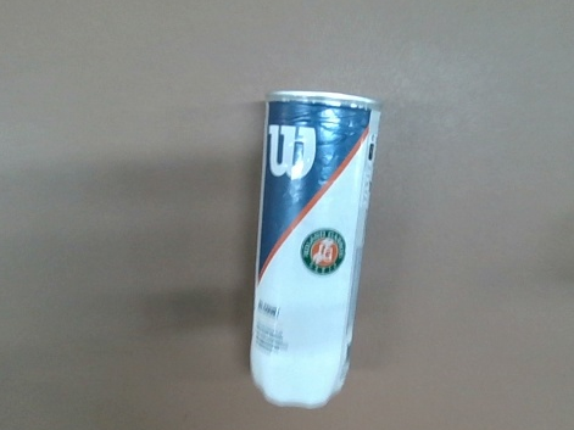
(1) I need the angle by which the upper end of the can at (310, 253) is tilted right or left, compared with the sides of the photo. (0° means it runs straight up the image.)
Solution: right by 5°
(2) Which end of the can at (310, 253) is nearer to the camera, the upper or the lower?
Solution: the upper end
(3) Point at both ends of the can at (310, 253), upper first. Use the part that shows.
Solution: (325, 92) and (295, 406)
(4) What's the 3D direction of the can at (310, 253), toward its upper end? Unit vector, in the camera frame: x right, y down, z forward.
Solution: (0.08, -0.98, -0.18)
